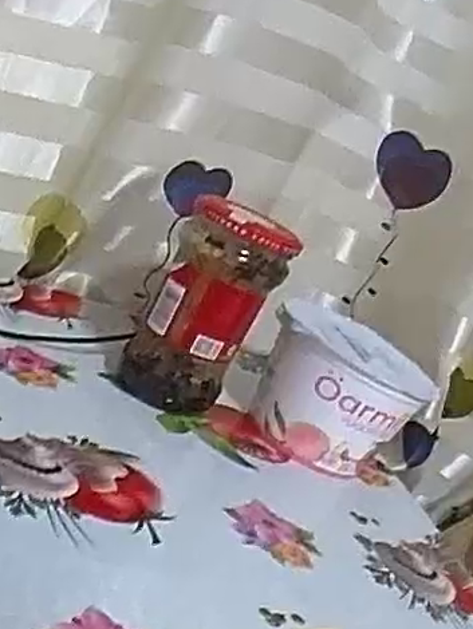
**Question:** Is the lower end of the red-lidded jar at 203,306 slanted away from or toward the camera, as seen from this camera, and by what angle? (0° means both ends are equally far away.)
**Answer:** Away by 16°

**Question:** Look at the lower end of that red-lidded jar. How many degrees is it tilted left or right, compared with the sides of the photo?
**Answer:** Left by 28°

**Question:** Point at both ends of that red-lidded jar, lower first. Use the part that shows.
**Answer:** 152,405 and 254,210

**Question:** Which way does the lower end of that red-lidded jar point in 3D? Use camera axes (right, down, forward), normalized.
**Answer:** x=-0.45, y=0.86, z=0.26

